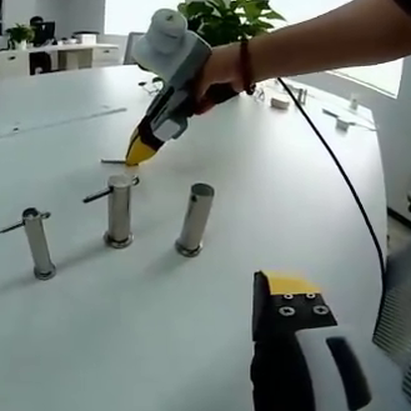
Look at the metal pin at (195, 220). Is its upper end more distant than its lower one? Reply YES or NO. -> NO
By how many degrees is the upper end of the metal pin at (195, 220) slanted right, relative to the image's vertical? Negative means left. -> 15
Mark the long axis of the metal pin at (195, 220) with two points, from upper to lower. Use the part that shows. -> (204, 183) and (185, 256)
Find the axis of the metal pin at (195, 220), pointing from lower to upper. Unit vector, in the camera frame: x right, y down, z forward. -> x=0.20, y=-0.78, z=-0.59
